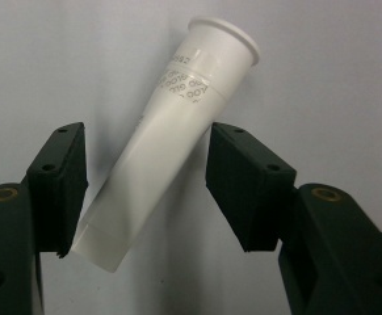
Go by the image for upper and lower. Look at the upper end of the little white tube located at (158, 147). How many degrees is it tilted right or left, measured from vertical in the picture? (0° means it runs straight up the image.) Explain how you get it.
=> Ends: upper (232, 25); lower (89, 261)
Result: right by 31°
